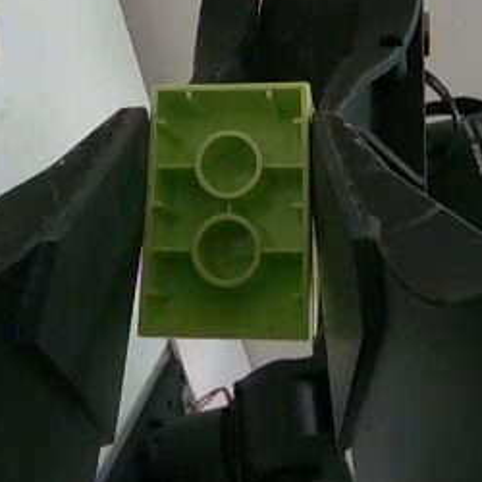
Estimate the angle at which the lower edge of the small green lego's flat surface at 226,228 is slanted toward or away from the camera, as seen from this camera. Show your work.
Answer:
Normal (right, down, forward): [-0.15, -0.18, -0.97]
Result: Toward by 12 degrees
